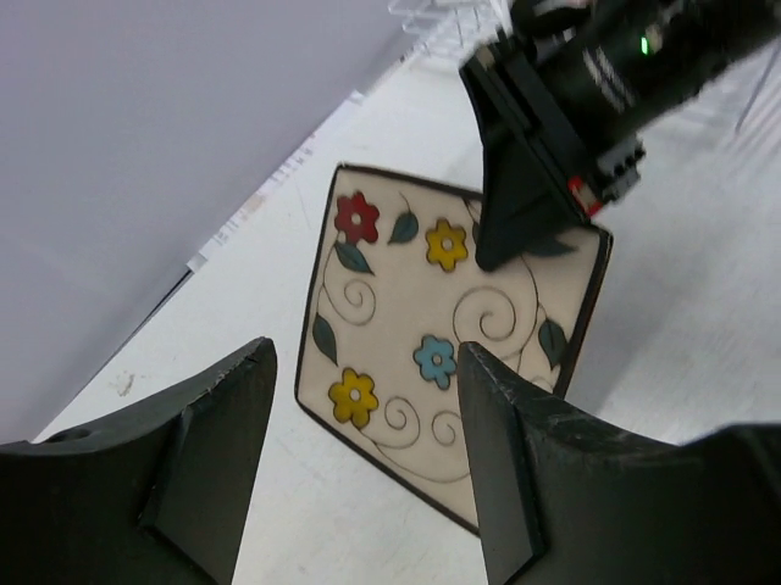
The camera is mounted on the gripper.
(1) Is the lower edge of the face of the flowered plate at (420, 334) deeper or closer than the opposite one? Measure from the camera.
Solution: Deeper.
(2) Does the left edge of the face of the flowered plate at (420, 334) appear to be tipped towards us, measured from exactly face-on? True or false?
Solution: False.
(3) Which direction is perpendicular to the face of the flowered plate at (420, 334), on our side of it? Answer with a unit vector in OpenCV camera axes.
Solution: x=-0.59, y=0.11, z=-0.80
